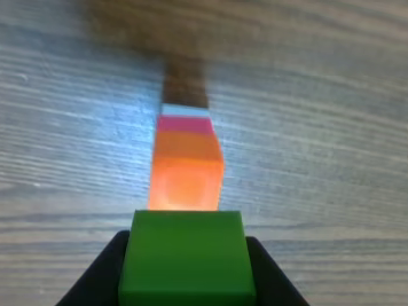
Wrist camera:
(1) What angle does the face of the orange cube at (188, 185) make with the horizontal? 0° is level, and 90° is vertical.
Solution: 8 degrees
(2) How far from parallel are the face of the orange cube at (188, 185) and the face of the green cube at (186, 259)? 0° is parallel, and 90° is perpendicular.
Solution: 73 degrees
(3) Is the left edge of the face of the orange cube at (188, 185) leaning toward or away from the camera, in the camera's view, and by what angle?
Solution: 0 degrees
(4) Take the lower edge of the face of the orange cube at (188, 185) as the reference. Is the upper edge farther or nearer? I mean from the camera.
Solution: nearer
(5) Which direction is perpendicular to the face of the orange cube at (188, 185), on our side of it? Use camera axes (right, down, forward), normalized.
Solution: x=0.04, y=0.30, z=-0.95
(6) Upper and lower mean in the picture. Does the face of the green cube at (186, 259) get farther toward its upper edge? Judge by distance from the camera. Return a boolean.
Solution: true
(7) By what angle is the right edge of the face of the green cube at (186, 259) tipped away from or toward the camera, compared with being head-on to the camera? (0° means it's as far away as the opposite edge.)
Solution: away from the camera by 5 degrees
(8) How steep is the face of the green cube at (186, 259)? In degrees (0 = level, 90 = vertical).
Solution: 80 degrees
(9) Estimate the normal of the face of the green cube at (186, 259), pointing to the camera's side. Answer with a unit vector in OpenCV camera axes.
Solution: x=0.09, y=-0.83, z=-0.56
